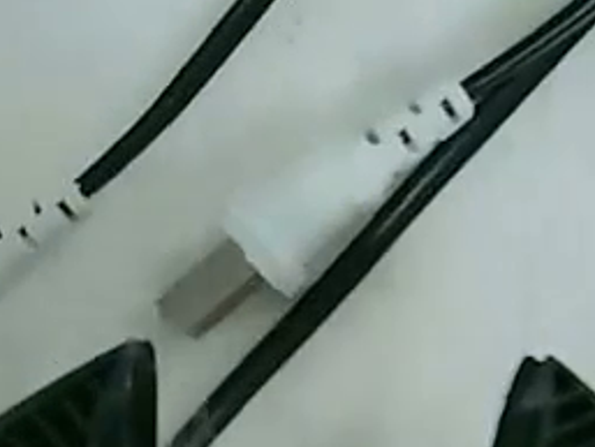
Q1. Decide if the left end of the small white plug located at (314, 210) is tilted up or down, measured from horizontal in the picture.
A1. Down.

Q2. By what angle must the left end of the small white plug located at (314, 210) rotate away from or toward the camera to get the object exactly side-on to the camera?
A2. Turn it away from the camera by 1°.

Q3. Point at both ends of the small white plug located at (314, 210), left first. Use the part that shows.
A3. (169, 324) and (465, 92)

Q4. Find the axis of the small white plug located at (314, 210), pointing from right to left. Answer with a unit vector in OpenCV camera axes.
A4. (-0.79, 0.62, 0.00)

